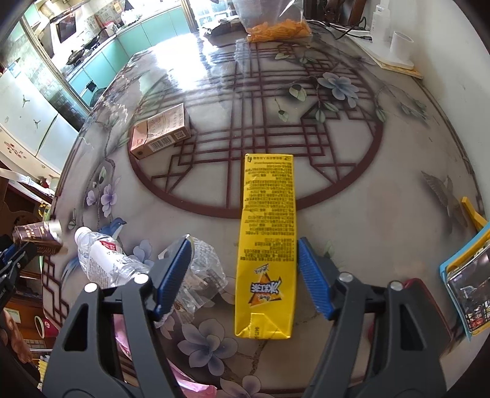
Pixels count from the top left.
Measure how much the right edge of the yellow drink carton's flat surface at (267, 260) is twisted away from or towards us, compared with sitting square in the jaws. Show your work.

Normal (right, down, forward): [-0.15, -0.33, -0.93]
Line between the fingertips: [1.00, 0.00, 0.01]
Result: towards by 9°

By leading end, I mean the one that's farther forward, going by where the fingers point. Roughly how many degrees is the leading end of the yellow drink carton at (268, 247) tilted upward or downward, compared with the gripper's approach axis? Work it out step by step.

Ends: upper (269, 153); lower (262, 339)
Axis, lower to upper (right, down, forward): [0.06, -0.94, 0.32]
Fingers: [-0.01, -0.29, 0.96]
Result: up by 54°

